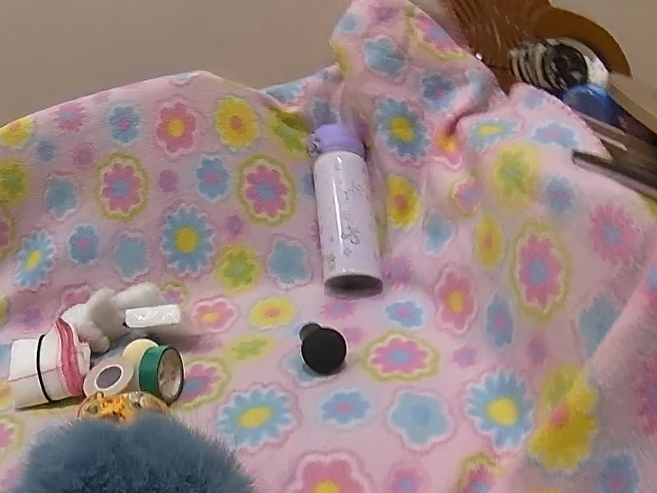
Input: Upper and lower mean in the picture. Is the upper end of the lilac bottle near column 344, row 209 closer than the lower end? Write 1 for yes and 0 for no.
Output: 0
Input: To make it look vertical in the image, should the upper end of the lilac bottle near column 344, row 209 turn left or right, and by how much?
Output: Turn it 9 degrees right.
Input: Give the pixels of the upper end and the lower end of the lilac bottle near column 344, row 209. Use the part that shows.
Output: column 328, row 124 and column 354, row 294
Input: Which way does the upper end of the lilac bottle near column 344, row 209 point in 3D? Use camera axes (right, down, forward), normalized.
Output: [-0.08, -0.91, 0.40]
